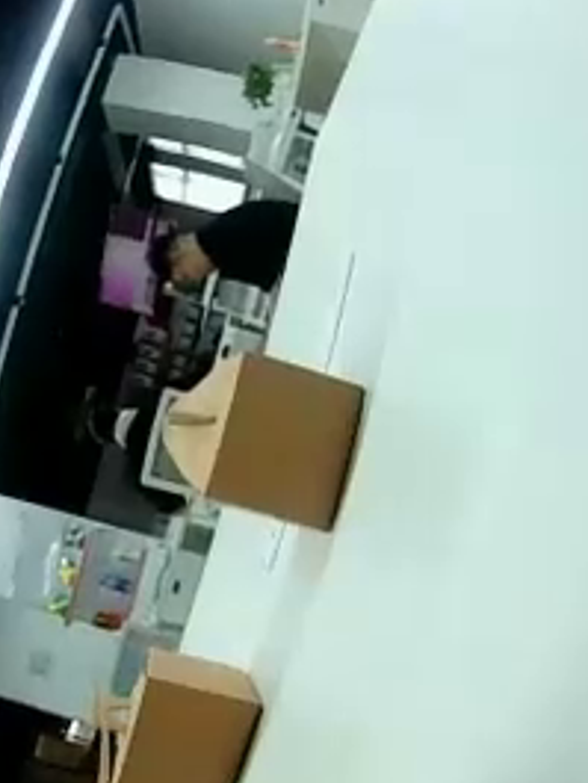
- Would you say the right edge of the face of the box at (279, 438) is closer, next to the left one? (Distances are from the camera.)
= no
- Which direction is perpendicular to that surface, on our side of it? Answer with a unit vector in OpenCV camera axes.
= x=0.22, y=-0.14, z=-0.97
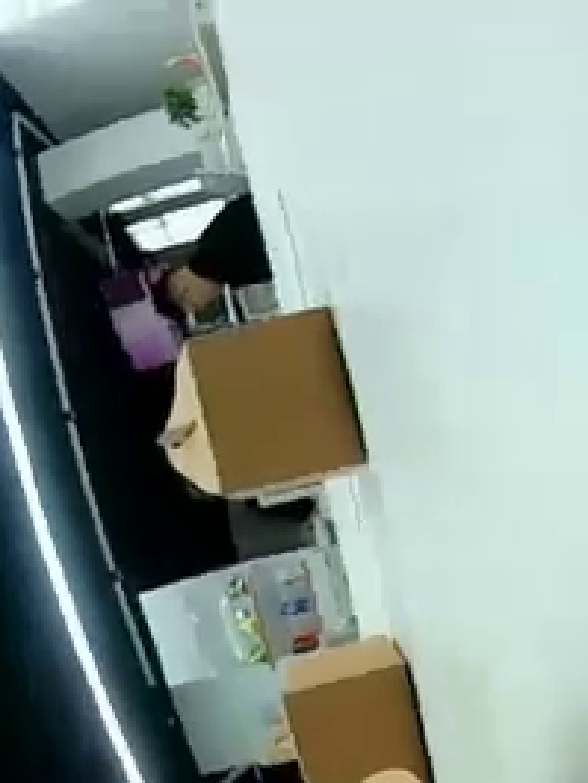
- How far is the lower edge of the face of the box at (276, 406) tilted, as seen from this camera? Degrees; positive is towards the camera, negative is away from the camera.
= 8
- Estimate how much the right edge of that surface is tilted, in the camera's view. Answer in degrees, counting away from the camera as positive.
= 0
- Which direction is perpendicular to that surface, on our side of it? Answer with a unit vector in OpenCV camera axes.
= x=0.02, y=-0.16, z=-0.99
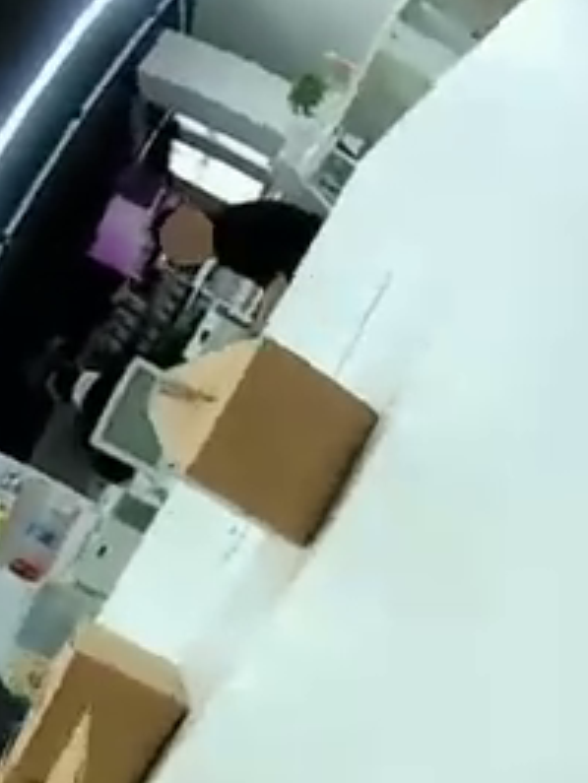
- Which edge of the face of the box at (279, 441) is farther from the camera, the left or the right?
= right
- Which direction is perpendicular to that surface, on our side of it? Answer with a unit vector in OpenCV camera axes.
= x=0.29, y=-0.06, z=-0.95
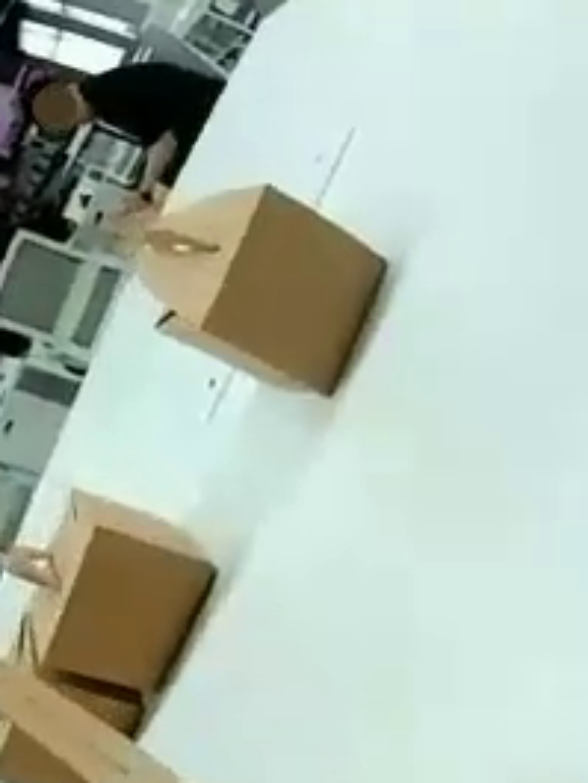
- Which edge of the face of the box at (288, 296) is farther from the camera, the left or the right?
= right
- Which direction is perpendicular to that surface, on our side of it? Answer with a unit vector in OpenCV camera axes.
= x=0.44, y=0.16, z=-0.88
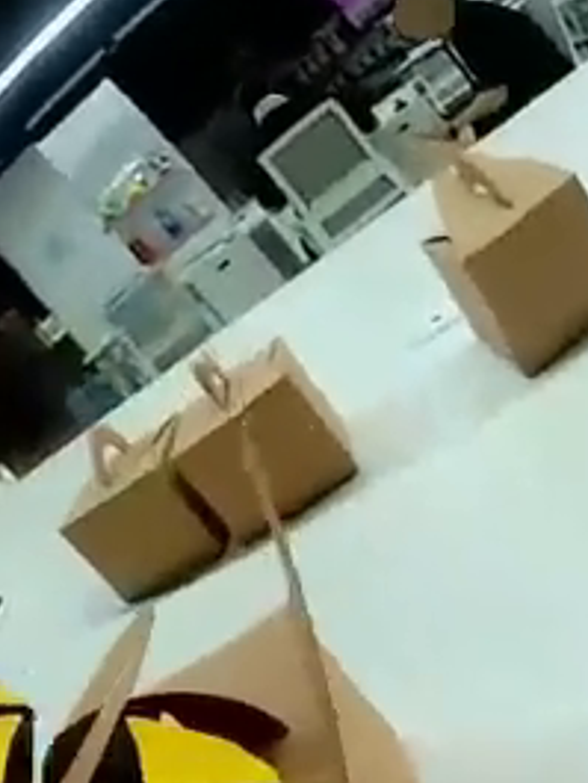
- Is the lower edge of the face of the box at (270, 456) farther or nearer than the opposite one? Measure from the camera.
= farther
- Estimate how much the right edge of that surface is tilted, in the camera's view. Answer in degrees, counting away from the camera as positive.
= 1
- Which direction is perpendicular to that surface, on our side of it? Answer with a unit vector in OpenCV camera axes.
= x=0.06, y=0.33, z=-0.94
